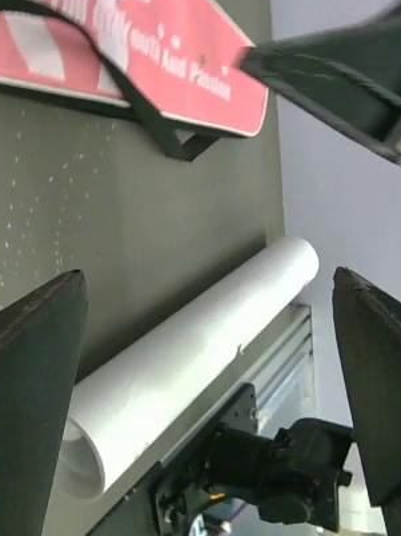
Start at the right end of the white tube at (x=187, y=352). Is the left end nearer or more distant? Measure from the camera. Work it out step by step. Ends: left (x=51, y=472); right (x=310, y=245)
Axis, right to left (right, down, forward): x=-0.51, y=0.33, z=-0.79
Result: Nearer
